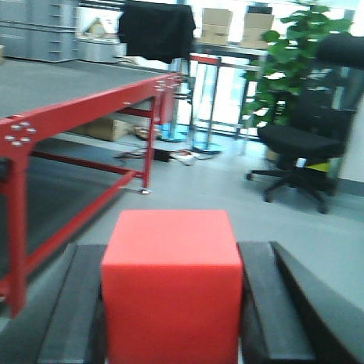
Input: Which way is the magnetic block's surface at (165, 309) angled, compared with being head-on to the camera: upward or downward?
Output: Down.
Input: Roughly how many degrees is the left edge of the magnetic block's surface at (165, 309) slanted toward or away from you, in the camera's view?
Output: 0°.
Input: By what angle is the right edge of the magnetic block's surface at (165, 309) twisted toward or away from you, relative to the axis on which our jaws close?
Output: 0°.
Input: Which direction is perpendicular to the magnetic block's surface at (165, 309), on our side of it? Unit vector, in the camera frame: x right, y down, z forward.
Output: (0.04, 0.28, -0.96)
